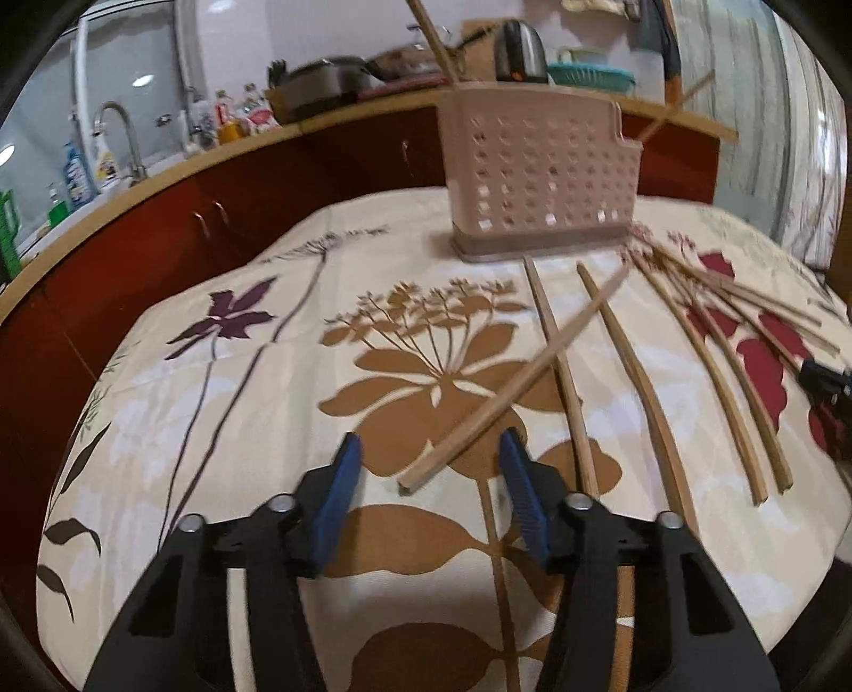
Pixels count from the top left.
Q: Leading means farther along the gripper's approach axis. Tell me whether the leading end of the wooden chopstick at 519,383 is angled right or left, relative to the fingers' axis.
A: right
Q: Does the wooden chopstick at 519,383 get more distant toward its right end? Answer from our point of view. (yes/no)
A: yes
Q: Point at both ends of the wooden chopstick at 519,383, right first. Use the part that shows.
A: 629,266 and 398,491
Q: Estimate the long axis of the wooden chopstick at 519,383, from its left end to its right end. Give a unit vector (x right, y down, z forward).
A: [0.73, -0.50, 0.46]
